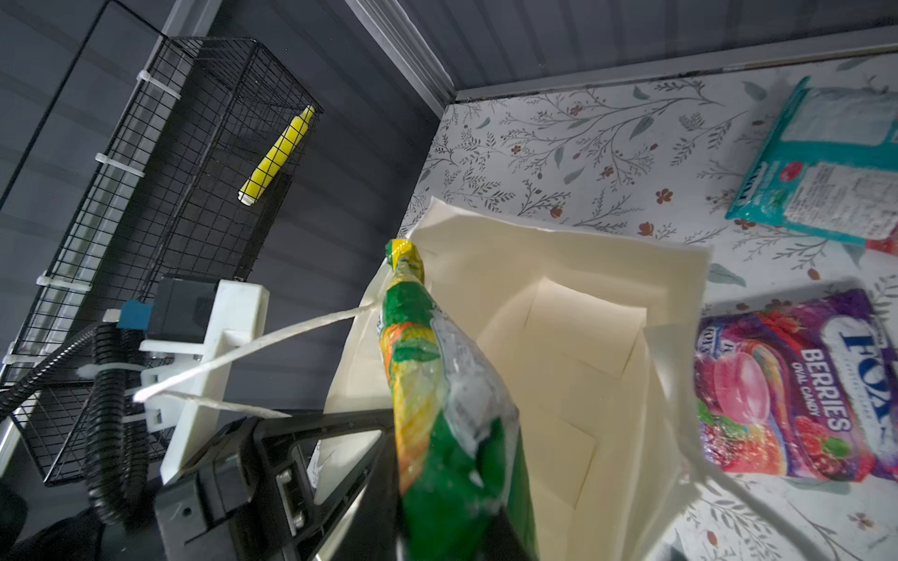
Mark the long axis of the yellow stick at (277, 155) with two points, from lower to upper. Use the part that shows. (243, 203) and (312, 106)
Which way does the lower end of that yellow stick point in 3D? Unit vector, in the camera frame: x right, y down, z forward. x=-0.40, y=0.86, z=-0.31
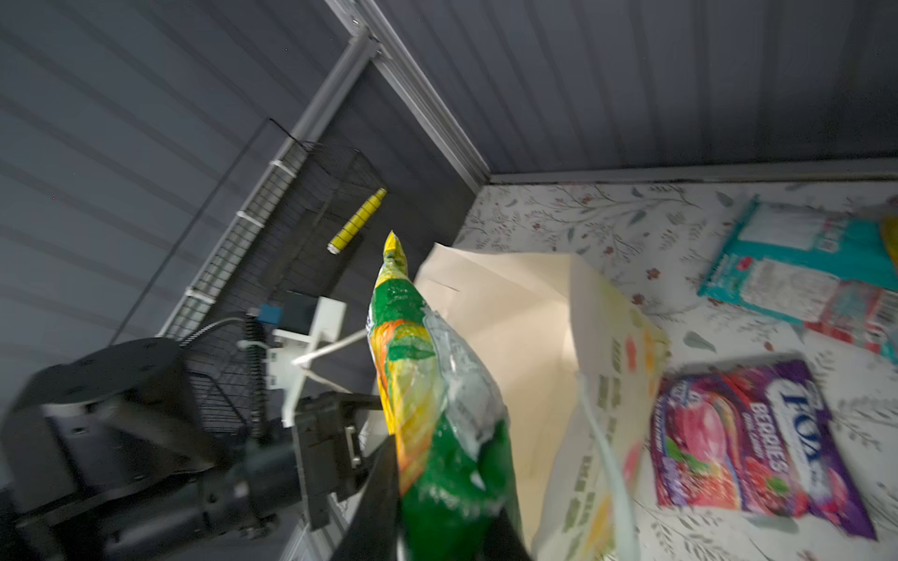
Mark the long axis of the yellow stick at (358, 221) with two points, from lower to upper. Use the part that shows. (330, 253) and (385, 189)
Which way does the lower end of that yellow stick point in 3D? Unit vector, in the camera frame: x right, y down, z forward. x=-0.53, y=0.76, z=-0.37
